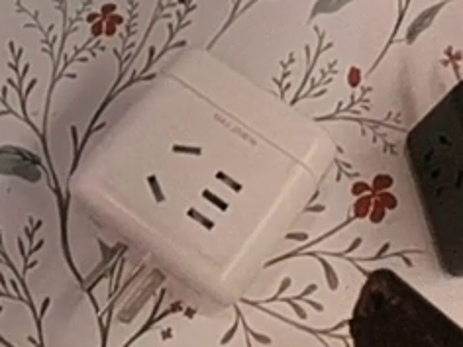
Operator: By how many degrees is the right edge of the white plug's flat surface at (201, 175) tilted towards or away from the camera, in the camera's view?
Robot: 5° away
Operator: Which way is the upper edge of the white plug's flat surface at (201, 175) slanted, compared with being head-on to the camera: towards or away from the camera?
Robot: Away
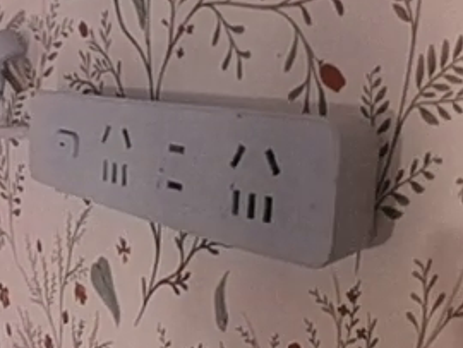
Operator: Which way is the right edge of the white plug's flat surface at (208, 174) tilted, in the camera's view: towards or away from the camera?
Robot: Towards
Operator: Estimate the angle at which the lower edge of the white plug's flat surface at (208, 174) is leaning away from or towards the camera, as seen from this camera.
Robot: 6° away
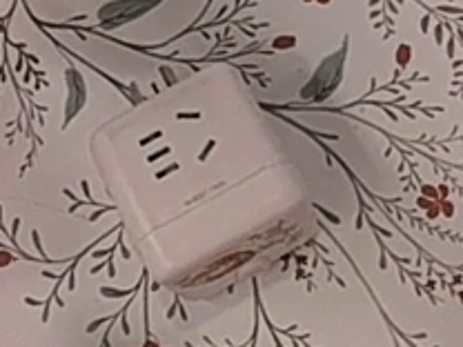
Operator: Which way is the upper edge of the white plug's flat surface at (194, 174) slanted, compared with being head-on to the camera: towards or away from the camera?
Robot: Away
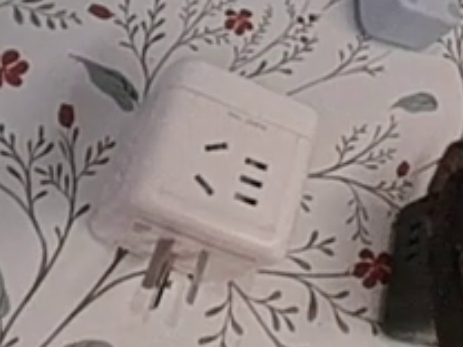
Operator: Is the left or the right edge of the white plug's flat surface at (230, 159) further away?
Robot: Right
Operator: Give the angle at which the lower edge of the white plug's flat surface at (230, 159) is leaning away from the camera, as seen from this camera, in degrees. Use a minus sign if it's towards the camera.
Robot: -17
